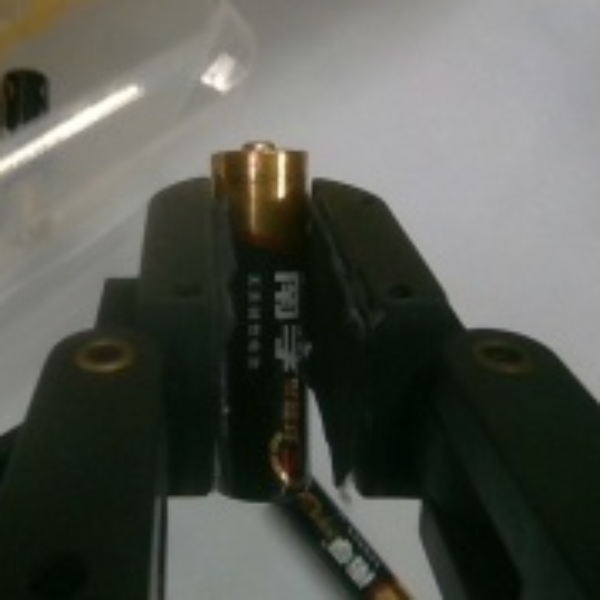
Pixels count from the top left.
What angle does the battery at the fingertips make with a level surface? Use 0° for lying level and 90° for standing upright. 24°
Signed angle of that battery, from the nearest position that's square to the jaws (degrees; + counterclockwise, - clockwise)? 1
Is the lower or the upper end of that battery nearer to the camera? upper
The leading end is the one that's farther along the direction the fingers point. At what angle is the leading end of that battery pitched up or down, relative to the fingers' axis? 71° up
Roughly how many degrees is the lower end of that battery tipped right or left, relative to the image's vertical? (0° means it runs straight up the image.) 1° right
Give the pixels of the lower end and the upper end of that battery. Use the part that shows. x=268, y=498 and x=264, y=142
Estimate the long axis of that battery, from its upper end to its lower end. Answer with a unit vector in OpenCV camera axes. [0.00, 0.99, 0.11]
